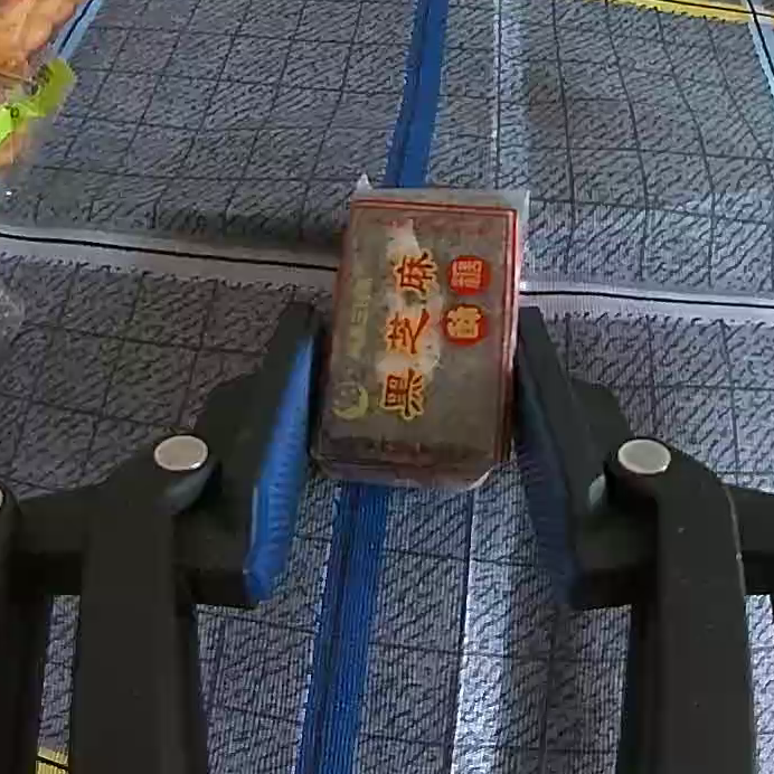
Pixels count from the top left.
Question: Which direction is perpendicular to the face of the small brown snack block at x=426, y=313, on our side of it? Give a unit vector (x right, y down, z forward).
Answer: x=-0.09, y=-0.25, z=-0.96

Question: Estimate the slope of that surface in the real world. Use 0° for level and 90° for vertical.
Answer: 7 degrees

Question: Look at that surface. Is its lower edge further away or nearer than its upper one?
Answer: nearer

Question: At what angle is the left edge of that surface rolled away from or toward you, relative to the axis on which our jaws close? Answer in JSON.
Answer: {"direction": "away", "degrees": 4}

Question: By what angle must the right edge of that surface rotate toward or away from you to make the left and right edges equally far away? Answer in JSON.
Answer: {"turn": "away", "degrees": 3}

